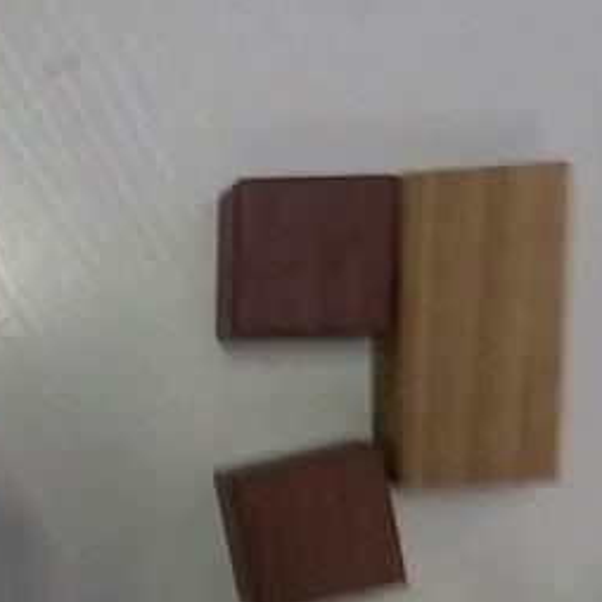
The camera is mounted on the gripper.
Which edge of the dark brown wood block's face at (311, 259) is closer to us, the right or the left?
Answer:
left
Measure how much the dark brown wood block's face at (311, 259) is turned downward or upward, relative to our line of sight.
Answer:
5° up
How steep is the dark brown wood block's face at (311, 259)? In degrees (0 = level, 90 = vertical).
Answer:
1°
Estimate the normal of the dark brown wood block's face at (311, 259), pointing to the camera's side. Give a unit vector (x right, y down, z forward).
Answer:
[0.30, -0.05, -0.95]
